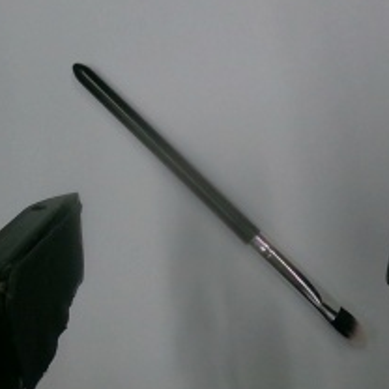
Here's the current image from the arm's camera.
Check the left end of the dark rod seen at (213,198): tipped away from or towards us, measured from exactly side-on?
away

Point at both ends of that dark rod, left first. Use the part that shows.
(75,64) and (354,335)

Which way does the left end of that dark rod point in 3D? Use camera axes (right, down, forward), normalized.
x=-0.71, y=-0.69, z=0.16

